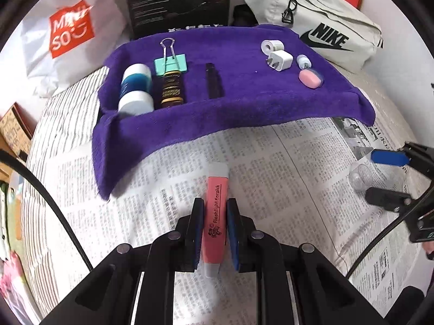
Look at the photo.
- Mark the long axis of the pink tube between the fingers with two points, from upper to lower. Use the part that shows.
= x=218, y=162 and x=211, y=277
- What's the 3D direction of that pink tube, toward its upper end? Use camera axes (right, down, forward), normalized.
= [0.05, -0.91, 0.41]
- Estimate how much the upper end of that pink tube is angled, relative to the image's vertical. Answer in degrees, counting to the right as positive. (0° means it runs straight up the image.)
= 4
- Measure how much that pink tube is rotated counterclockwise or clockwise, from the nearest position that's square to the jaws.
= Clockwise by 5°
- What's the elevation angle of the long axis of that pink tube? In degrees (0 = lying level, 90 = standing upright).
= 3°
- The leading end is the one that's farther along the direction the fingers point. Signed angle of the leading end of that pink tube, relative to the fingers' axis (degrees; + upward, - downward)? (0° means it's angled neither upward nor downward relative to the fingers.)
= 50
